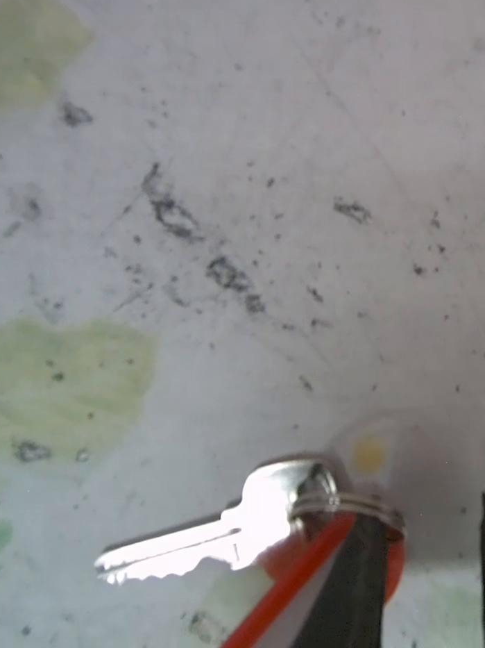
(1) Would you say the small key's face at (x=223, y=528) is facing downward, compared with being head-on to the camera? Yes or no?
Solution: Yes.
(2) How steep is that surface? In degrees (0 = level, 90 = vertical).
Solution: 1 degree.
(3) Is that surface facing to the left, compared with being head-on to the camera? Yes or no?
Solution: Yes.
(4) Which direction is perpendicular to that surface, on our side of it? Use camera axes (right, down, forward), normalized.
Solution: (-0.28, 0.31, -0.91)
